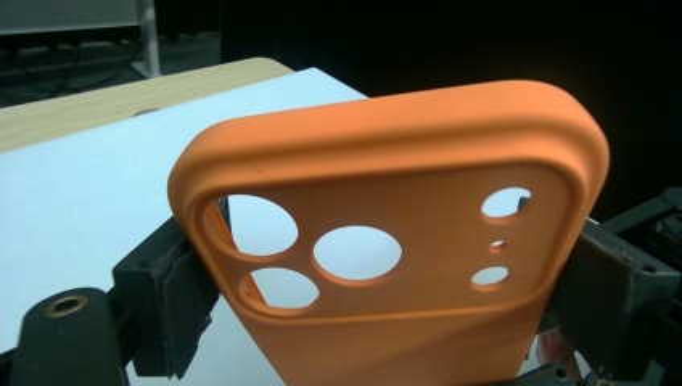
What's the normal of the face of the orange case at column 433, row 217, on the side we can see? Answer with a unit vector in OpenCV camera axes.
[-0.03, 0.62, -0.78]
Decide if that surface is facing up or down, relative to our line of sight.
Down.
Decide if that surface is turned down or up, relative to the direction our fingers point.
Down.
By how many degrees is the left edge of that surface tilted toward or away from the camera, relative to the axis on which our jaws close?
2° away from the camera.
